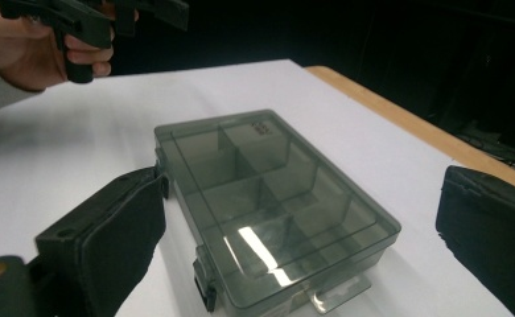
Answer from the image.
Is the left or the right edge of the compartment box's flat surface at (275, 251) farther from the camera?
the right edge

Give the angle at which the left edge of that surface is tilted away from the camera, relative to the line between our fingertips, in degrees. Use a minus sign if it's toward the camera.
-8

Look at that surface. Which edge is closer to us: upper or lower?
the lower edge

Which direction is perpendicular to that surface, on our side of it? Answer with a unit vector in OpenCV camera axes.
x=0.11, y=-0.82, z=-0.57

